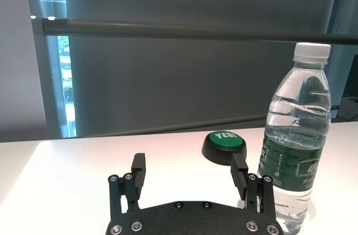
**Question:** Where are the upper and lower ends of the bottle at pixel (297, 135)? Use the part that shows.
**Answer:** (309, 42) and (284, 233)

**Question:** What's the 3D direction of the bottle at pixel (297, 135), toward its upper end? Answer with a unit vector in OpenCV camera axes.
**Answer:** (0.02, -0.96, -0.26)

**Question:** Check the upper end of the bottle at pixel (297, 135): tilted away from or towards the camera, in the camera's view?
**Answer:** Towards

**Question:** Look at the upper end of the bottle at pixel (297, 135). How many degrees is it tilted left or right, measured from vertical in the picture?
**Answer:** 7 degrees right

